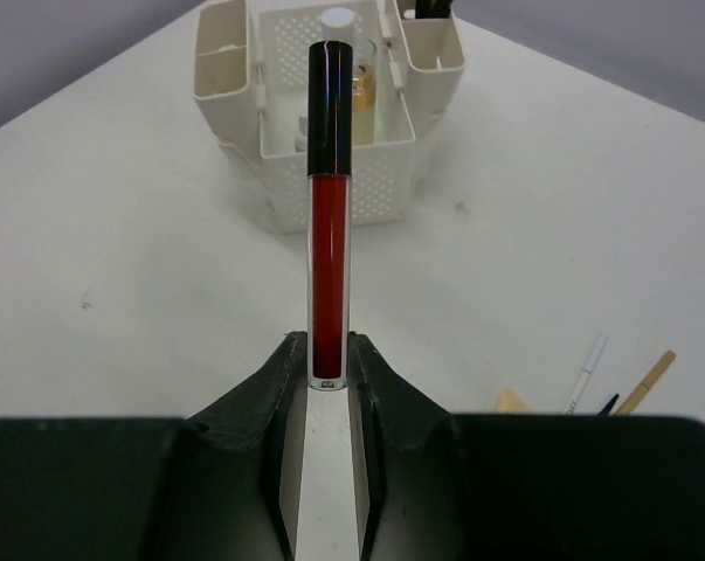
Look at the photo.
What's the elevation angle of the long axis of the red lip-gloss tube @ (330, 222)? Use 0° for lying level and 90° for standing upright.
35 deg
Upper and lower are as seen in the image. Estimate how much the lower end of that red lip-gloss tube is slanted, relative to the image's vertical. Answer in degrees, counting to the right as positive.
0
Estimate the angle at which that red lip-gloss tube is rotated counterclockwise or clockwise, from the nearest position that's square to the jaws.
CW by 1 deg
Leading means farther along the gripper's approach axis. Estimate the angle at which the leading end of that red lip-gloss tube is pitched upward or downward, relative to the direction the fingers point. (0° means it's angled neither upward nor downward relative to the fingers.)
Up by 46 deg
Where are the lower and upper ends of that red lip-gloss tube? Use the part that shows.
(330, 389) and (330, 41)
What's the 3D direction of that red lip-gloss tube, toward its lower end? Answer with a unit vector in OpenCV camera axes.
(0.00, 1.00, 0.09)
